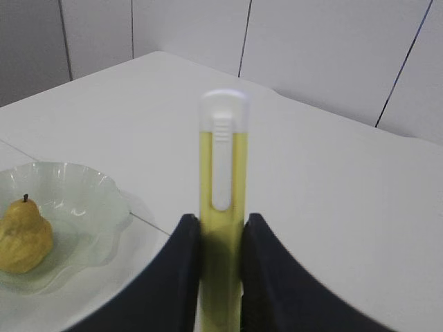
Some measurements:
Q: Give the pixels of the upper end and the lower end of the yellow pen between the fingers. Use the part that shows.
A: <224, 89> and <220, 331>
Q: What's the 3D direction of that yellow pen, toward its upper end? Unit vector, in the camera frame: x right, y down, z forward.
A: (0.01, -0.99, -0.17)
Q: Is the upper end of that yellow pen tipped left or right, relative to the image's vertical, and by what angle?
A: 1 deg right
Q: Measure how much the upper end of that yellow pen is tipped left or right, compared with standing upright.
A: 9 deg left
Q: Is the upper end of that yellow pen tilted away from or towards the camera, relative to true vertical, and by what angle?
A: 26 deg away
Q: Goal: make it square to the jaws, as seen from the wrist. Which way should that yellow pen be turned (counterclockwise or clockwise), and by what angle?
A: Turn it 1 deg counterclockwise
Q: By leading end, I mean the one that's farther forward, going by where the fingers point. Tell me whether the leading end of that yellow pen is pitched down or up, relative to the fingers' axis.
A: Up
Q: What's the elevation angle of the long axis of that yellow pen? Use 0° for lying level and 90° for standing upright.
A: 63 deg
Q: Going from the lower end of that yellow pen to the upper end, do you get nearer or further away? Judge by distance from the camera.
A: Nearer
